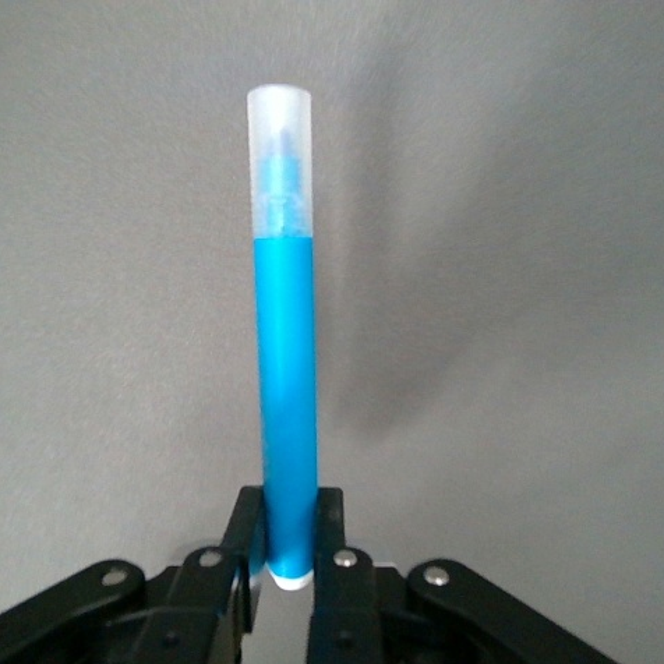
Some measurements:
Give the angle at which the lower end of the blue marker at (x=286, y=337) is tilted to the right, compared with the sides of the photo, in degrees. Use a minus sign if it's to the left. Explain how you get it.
Ends: lower (x=294, y=589); upper (x=278, y=85)
Result: 2
